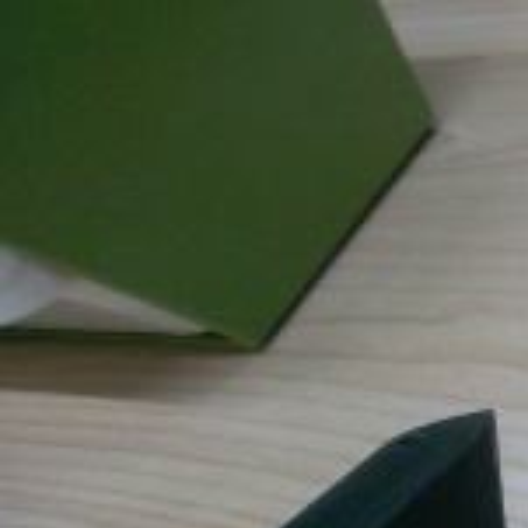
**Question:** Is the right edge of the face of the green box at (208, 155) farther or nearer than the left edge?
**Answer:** Farther

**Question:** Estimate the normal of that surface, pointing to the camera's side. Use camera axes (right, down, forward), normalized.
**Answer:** x=0.66, y=-0.02, z=-0.75

